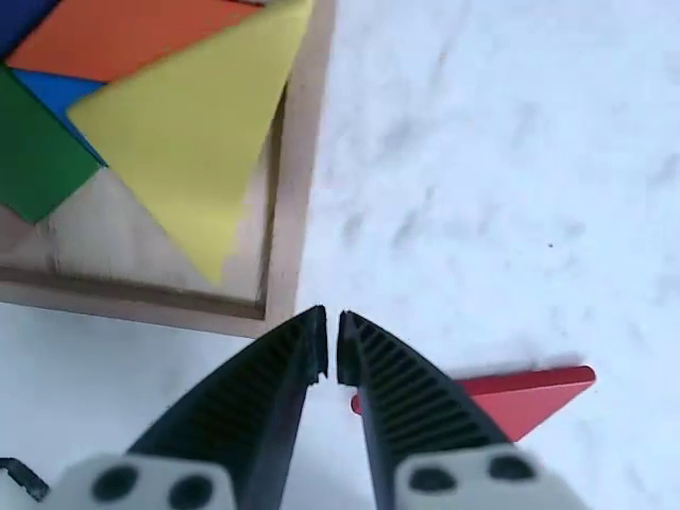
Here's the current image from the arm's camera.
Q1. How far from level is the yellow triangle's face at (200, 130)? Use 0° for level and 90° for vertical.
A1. 3°

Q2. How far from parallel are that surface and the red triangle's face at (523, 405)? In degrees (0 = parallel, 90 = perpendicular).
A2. 2°

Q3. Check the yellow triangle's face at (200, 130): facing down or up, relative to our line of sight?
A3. Down

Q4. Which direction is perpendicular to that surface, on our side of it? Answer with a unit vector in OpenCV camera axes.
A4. [0.01, 0.57, -0.82]

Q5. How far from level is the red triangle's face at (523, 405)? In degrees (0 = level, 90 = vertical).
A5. 1°

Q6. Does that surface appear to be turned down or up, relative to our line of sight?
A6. Down

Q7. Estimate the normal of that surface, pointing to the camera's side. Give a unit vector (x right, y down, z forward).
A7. [-0.02, 0.56, -0.83]

